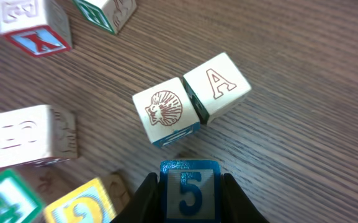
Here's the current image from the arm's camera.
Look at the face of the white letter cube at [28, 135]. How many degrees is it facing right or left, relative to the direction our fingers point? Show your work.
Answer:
Normal (right, down, forward): x=-0.08, y=-0.25, z=-0.97
Fingers: x=0.09, y=-0.42, z=0.90
Result: 0°.
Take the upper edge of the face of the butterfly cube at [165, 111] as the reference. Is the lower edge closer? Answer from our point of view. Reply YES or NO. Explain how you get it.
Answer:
Normal (right, down, forward): x=-0.08, y=-0.23, z=-0.97
Result: YES
